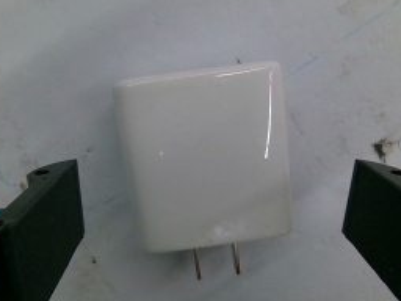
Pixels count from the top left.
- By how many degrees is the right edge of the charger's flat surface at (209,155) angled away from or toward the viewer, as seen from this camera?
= Away from the viewer by 4 degrees.
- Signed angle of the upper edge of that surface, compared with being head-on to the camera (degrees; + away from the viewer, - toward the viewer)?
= -7
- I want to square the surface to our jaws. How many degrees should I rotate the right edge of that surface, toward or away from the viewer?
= 0 degrees.
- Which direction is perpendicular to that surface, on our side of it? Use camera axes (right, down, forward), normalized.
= x=0.05, y=0.10, z=-0.99
